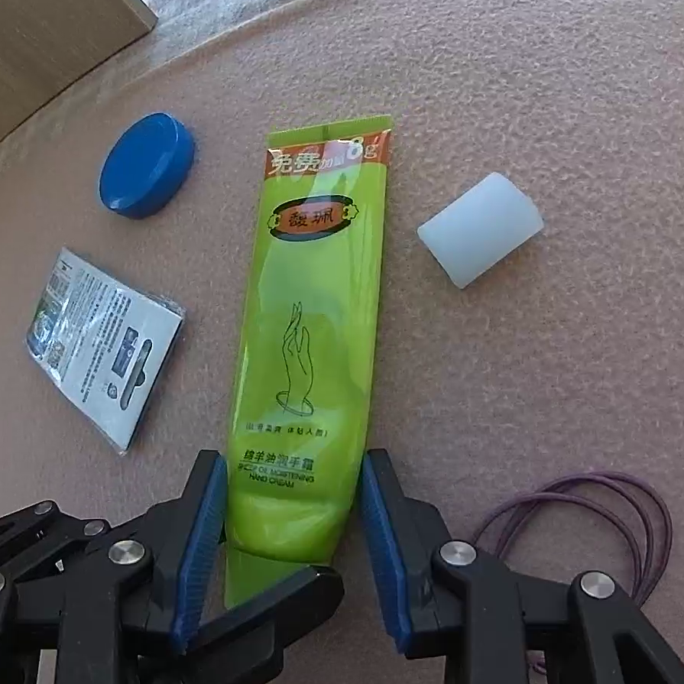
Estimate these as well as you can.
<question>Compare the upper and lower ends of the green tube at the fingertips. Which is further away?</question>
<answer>The upper end</answer>
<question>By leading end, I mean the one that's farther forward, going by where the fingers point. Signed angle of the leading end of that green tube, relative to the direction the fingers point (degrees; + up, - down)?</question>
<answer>61</answer>
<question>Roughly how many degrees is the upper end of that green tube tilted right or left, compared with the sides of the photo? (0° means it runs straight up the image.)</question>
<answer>Right by 6 degrees</answer>
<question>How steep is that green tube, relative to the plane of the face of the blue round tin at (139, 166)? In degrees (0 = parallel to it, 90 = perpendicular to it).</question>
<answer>6 degrees</answer>
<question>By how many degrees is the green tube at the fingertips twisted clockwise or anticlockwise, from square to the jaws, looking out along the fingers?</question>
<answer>Clockwise by 7 degrees</answer>
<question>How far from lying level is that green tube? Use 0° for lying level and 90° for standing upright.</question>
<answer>4 degrees</answer>
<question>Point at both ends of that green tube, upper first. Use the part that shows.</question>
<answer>(324, 107) and (271, 614)</answer>
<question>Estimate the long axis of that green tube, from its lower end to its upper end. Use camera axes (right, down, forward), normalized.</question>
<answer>[0.08, -0.96, 0.25]</answer>
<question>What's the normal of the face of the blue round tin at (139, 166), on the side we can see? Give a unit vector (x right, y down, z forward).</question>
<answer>[-0.38, -0.17, -0.91]</answer>
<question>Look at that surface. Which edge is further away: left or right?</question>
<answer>The left edge</answer>
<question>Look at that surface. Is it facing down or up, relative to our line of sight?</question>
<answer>Up</answer>
